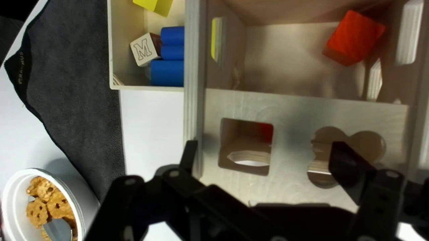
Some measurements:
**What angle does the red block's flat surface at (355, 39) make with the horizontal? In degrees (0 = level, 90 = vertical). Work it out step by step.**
Normal (right, down, forward): (-0.38, 0.29, -0.88)
Up: (-0.32, 0.17, -0.93)
Result: 8°.

